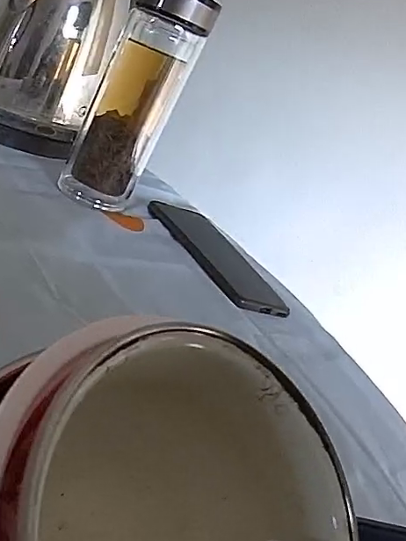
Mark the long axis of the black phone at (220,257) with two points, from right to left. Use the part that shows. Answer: (281,321) and (154,197)
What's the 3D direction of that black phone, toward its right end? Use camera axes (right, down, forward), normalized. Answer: x=0.57, y=0.59, z=-0.56
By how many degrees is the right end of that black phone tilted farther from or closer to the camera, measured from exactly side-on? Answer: 35° closer
